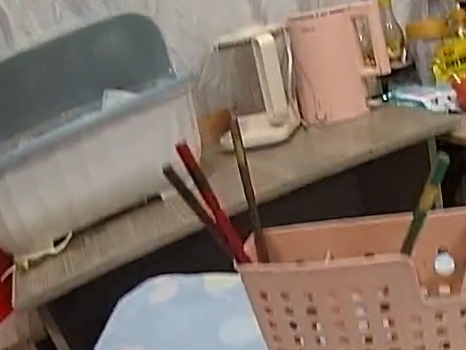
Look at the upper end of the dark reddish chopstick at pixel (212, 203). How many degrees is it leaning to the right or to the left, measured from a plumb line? 9 degrees to the left
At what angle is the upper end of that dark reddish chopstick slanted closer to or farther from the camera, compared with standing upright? 0 degrees
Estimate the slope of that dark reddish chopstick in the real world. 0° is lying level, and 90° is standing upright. 81 degrees
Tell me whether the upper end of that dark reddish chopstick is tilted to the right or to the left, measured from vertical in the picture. to the left
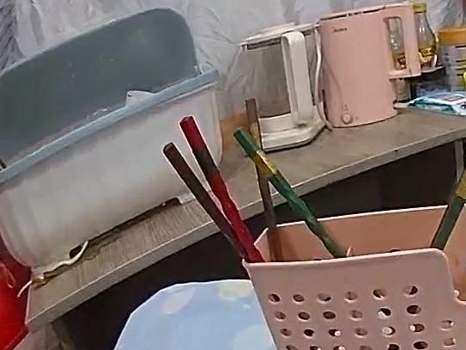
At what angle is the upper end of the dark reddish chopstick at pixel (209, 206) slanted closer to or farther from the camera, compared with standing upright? 8 degrees closer to the camera
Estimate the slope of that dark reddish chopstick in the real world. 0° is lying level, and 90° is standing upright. 72 degrees
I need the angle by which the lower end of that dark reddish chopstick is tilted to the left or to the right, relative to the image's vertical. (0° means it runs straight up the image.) 37 degrees to the right
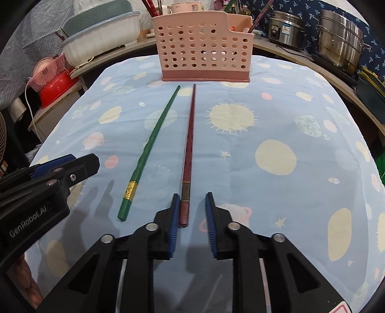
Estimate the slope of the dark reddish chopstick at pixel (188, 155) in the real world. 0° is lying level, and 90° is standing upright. 1 degree
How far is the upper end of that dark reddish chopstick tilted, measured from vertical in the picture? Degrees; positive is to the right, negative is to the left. 5
